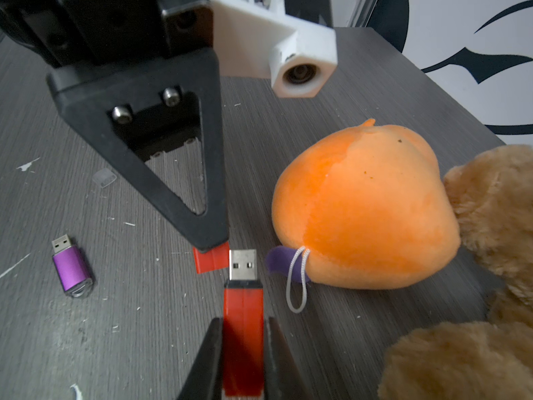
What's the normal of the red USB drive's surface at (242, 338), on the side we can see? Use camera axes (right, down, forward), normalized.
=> [0.09, -0.26, -0.96]
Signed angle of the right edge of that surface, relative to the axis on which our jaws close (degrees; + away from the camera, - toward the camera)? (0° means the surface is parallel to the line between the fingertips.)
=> 1
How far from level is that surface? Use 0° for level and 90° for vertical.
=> 22°
